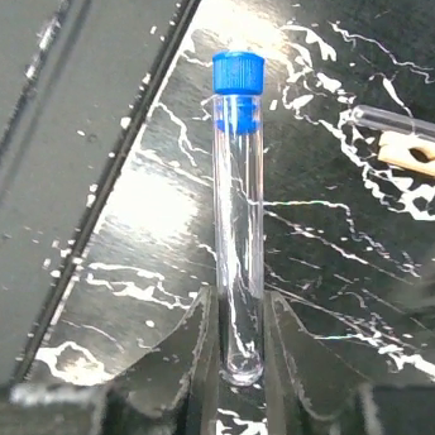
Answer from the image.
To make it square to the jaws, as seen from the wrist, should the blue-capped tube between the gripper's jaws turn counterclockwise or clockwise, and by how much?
0 deg

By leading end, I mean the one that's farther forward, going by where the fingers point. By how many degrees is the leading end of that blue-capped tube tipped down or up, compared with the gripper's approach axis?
Up by 48 deg

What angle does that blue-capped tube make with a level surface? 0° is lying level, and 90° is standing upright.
2 deg

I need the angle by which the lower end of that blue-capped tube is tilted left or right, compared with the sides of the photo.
Right by 1 deg

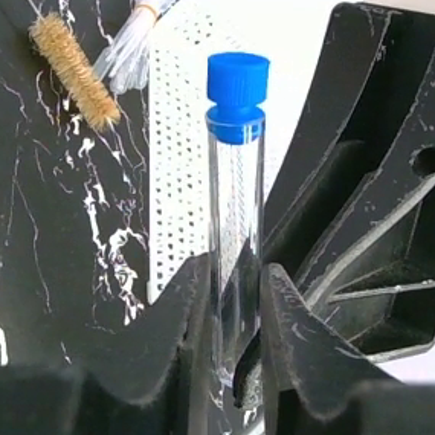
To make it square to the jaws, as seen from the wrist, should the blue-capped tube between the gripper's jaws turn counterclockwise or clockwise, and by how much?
0 deg

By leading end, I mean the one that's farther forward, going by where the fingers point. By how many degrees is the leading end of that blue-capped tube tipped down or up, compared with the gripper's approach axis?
Up by 71 deg

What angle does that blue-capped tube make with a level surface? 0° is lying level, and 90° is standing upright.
25 deg

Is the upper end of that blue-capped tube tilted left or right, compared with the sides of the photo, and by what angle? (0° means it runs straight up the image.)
0 deg

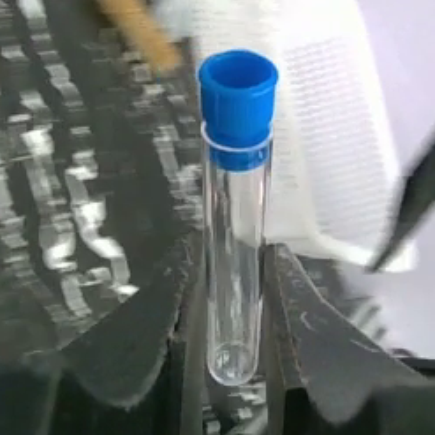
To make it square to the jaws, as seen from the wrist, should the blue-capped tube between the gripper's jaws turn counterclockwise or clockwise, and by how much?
Turn it counterclockwise by 1 deg

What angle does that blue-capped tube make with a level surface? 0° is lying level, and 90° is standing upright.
33 deg

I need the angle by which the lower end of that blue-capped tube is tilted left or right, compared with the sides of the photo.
Left by 1 deg

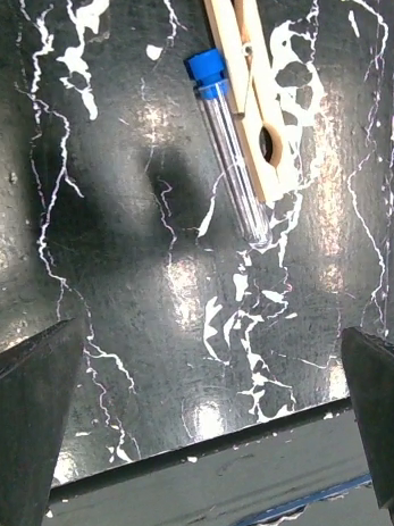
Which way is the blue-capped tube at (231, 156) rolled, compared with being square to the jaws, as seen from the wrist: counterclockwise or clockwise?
Counterclockwise

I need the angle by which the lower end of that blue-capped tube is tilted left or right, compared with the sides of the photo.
Right by 18 deg

